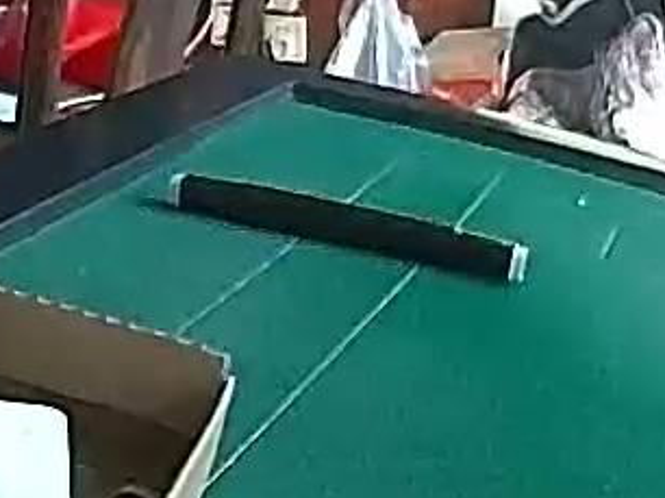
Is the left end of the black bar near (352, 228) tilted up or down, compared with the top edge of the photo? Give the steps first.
Ends: left (173, 191); right (529, 270)
Result: up
